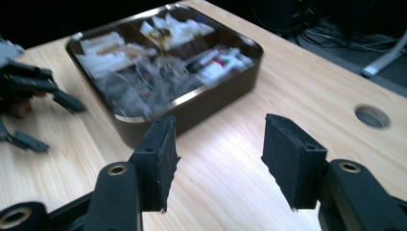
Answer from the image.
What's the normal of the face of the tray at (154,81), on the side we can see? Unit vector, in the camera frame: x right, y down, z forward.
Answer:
x=0.03, y=-0.66, z=-0.75
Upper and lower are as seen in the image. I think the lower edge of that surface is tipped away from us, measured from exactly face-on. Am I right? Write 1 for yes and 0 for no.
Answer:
0
